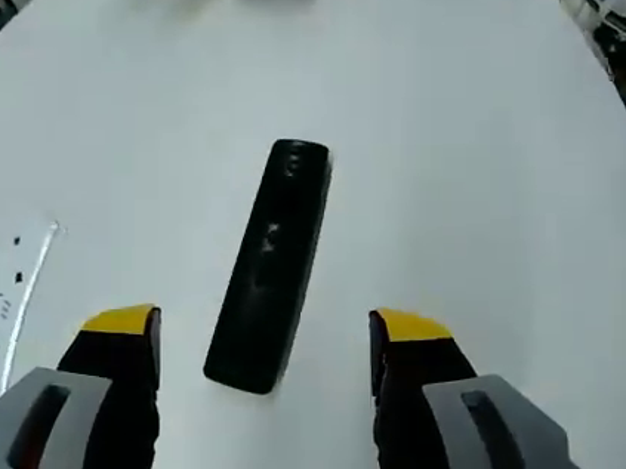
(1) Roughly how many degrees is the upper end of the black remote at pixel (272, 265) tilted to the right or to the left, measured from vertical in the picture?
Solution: right by 15°
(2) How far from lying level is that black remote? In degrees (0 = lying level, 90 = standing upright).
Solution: 0°
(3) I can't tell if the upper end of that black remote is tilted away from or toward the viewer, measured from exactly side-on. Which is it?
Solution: away
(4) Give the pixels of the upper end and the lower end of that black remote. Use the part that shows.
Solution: (304, 140) and (236, 388)
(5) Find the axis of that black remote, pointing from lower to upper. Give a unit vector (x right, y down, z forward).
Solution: x=0.20, y=-0.93, z=0.29
